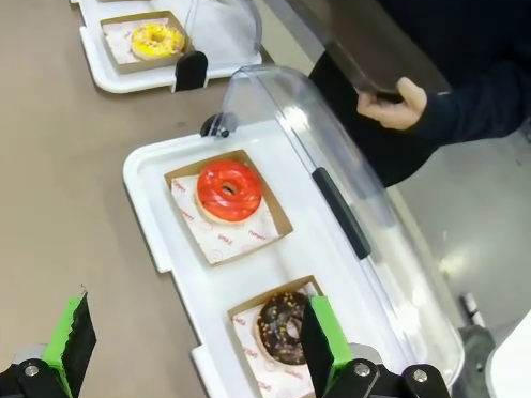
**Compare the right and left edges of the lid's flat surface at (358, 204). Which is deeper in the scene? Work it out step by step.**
Normal (right, down, forward): [0.44, -0.50, -0.75]
Result: Right

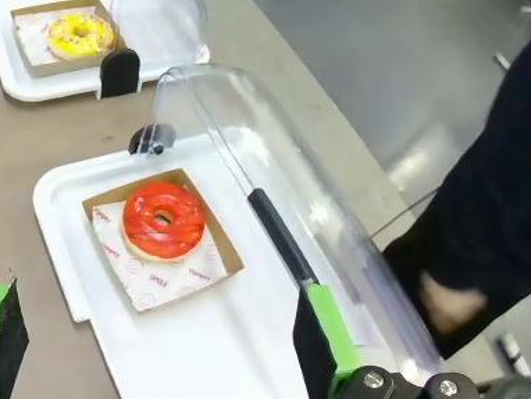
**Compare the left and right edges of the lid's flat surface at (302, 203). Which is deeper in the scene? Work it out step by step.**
Normal (right, down, forward): [0.44, -0.56, -0.70]
Result: Right

